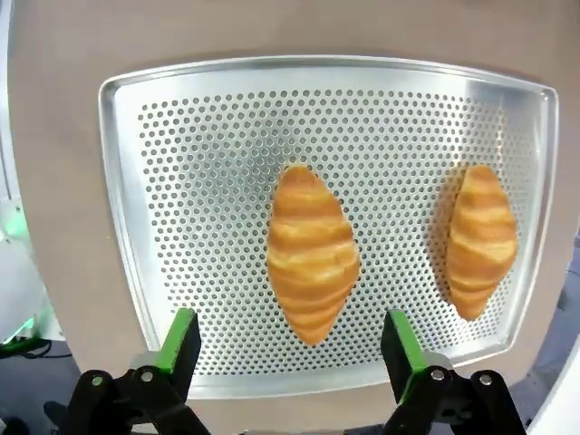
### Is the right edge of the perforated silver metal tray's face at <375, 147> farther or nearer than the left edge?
Farther

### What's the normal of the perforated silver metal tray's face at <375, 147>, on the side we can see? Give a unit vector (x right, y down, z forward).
x=0.07, y=0.30, z=-0.95

